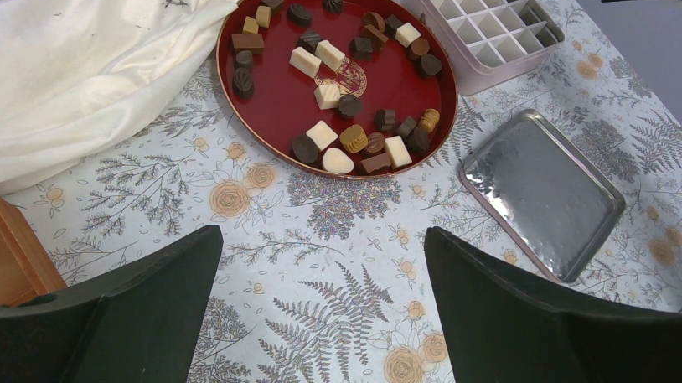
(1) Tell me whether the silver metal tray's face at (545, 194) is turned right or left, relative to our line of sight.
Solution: Right
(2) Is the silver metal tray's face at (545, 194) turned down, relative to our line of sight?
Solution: No
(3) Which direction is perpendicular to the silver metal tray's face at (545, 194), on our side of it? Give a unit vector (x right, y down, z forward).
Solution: x=0.26, y=-0.37, z=-0.89
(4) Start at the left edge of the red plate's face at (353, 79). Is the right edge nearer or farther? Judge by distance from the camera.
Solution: Farther
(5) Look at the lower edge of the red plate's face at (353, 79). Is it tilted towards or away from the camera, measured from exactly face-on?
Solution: Towards
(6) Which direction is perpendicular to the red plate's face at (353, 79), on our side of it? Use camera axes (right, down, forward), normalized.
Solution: x=0.26, y=-0.37, z=-0.89
